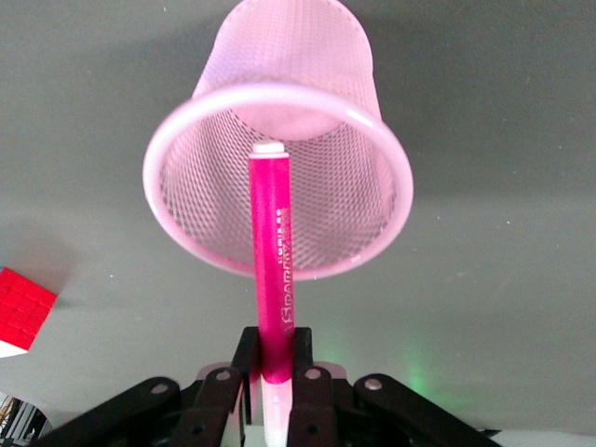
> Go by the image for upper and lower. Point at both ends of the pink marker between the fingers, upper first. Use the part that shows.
269,141 and 278,446
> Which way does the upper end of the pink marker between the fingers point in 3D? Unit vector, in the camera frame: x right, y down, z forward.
x=0.00, y=-0.95, z=-0.32
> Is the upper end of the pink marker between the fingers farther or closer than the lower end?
closer
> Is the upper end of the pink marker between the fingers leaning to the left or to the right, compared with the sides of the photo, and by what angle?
2 deg left
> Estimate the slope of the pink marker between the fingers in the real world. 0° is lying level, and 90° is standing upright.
30 deg
